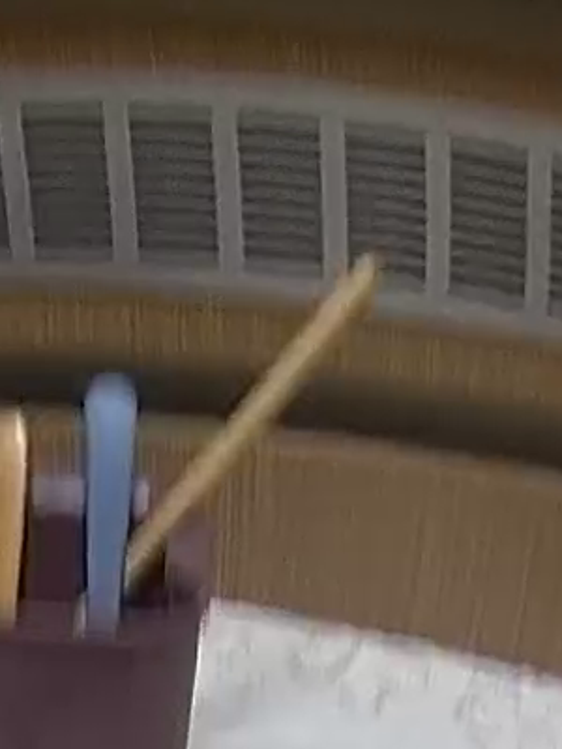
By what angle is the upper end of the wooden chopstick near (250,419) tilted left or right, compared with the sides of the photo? 40° right
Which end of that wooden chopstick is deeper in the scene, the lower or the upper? upper
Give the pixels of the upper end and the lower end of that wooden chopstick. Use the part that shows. (380,259) and (116,580)
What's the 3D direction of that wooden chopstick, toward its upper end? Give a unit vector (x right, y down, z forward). (0.63, -0.75, 0.22)
